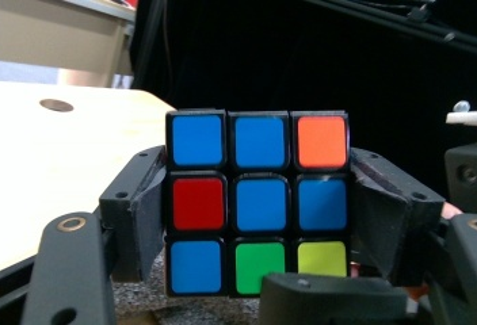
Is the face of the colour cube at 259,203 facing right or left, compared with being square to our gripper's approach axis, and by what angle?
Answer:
0 degrees
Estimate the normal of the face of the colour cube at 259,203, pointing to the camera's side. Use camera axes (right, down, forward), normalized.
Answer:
(0.05, -0.08, -1.00)
